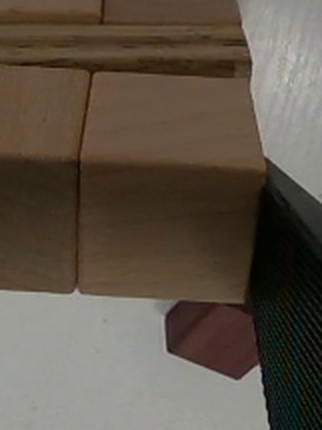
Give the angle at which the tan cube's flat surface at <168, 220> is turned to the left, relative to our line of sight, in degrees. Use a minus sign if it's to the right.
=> 0
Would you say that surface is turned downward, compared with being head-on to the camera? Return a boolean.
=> True
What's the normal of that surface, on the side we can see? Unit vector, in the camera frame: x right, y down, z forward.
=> (-0.01, 0.61, -0.79)
